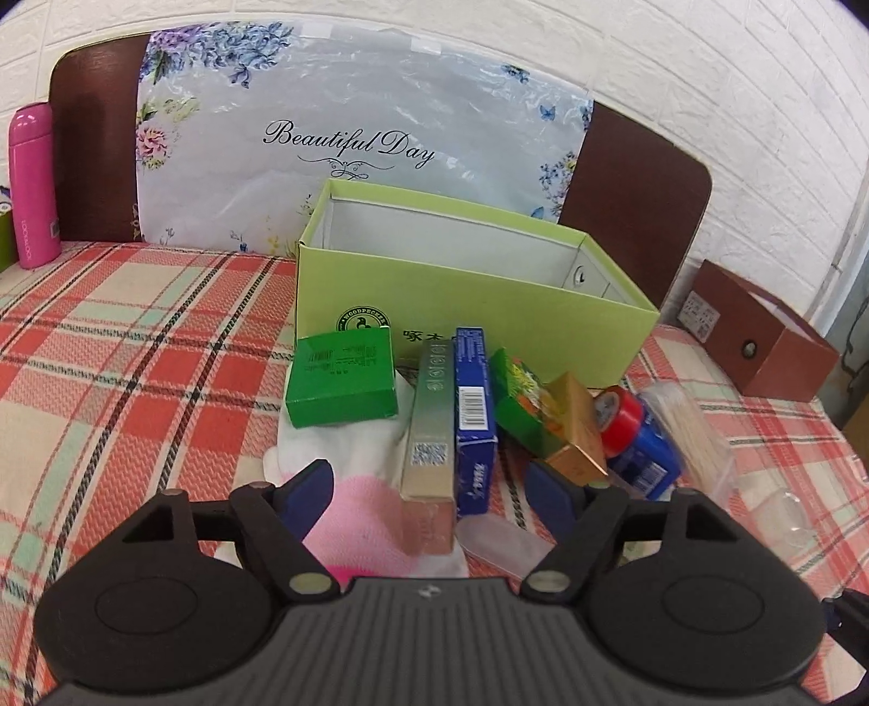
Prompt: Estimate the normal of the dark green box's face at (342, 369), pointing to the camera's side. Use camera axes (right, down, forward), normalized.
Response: (-0.05, -0.80, -0.60)

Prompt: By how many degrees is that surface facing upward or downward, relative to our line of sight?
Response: upward by 52 deg

